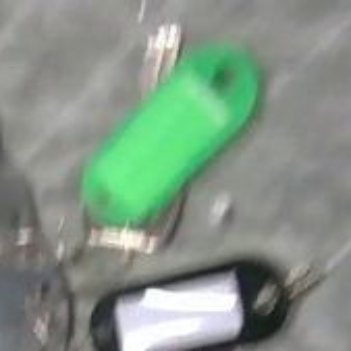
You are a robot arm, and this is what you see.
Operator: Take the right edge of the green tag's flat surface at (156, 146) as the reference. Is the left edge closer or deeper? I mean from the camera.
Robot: deeper
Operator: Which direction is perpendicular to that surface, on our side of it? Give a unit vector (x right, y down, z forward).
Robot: [-0.24, -0.21, -0.95]
